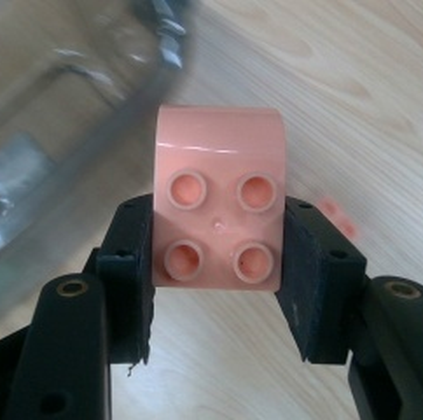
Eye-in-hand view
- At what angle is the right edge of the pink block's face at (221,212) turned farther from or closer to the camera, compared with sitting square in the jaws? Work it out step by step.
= Normal (right, down, forward): [0.04, 0.07, -1.00]
Line between the fingertips: [1.00, 0.01, 0.10]
Result: 3° closer.
